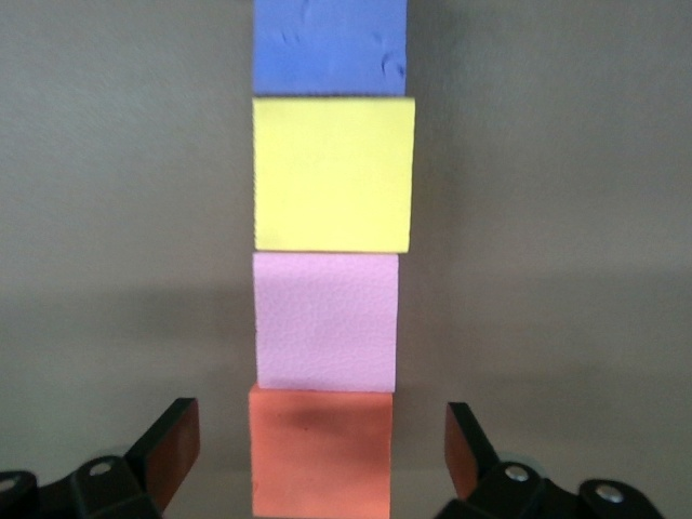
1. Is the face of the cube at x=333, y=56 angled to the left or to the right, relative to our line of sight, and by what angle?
7° left
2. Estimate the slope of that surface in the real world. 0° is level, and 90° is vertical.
4°
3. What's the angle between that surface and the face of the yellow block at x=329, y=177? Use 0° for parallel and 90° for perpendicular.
3°
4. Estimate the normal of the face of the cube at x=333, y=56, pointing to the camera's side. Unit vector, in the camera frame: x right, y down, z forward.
[-0.10, 0.11, -0.99]
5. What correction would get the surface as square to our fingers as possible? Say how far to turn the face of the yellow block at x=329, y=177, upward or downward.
turn it 5° up
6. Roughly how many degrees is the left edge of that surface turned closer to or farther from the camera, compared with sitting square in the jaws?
4° farther
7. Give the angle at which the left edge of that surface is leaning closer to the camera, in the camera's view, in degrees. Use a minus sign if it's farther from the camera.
-7
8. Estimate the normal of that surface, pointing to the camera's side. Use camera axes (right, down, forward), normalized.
[-0.08, 0.17, -0.98]
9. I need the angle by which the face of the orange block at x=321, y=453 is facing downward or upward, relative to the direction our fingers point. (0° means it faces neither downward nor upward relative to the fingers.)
5° down
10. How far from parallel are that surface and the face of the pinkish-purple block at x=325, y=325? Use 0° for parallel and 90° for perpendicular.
0°
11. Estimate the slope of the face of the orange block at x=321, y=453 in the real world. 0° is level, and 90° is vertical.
1°
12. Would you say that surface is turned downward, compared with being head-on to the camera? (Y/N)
Y
